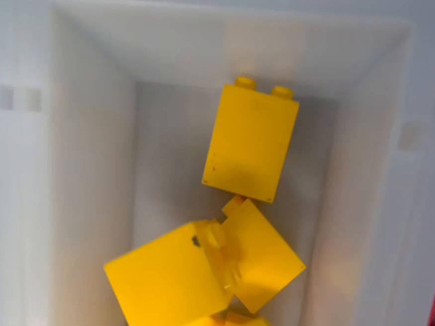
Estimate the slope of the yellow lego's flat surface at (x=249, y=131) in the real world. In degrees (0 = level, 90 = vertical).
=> 2 degrees.
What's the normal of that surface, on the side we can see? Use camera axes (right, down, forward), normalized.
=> x=-0.07, y=-0.04, z=-1.00
